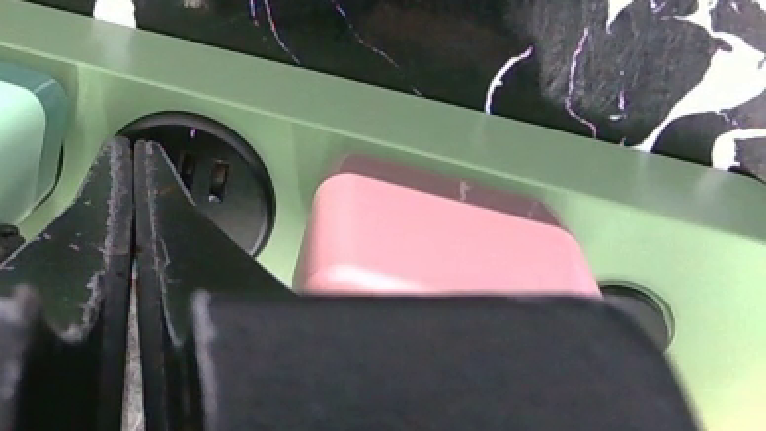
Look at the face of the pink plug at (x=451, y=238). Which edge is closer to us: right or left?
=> the left edge
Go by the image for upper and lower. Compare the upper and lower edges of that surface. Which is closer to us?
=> the lower edge
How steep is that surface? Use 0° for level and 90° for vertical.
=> 87°
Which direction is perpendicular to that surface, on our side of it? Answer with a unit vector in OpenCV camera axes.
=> [0.28, -0.82, -0.50]
